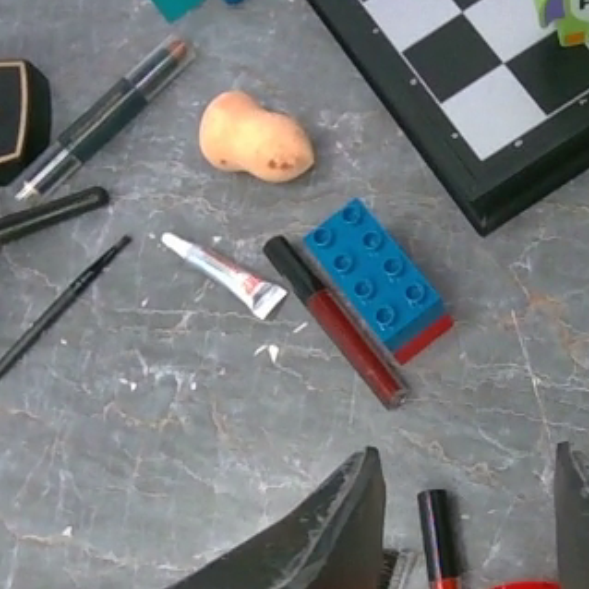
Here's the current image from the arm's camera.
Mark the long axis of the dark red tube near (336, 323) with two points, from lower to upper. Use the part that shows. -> (399, 404) and (270, 240)
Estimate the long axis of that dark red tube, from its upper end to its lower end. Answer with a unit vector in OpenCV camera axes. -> (0.53, 0.70, -0.47)
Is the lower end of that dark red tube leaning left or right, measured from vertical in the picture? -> Right.
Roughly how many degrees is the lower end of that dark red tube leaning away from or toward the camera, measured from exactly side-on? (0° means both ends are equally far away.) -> 25 deg toward.
